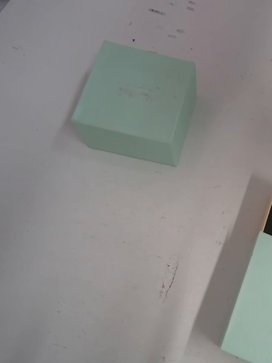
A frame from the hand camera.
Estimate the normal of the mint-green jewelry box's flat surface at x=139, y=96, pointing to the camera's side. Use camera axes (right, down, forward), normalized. [-0.21, -0.46, -0.86]
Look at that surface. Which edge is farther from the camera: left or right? The left edge
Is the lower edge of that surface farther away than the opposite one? Nope
